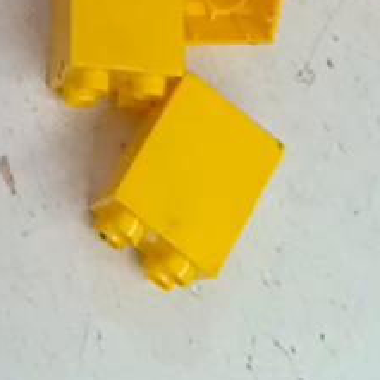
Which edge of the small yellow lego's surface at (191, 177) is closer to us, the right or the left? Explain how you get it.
Normal (right, down, forward): (0.28, -0.08, -0.96)
Result: the left edge
